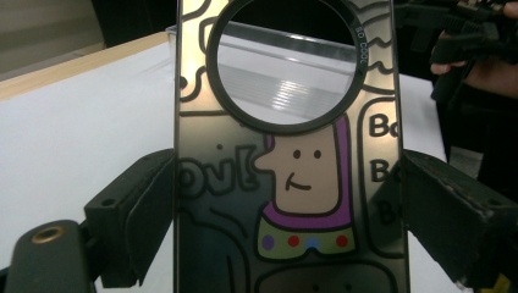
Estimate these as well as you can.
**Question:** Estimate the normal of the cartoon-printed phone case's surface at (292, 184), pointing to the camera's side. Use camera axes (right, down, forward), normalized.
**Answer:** x=-0.02, y=-0.10, z=-0.99

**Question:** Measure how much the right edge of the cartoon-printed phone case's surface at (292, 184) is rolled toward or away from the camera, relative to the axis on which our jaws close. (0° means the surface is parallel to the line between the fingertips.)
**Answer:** 1° toward the camera.

